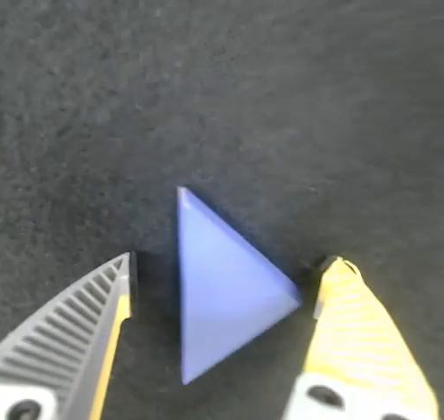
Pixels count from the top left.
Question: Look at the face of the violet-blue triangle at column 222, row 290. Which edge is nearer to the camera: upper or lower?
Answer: Upper.

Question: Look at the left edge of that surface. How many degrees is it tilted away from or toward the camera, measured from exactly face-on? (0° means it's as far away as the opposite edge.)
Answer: Toward by 7 degrees.

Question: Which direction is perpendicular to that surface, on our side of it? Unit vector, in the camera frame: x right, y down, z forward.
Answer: x=0.11, y=0.40, z=-0.91

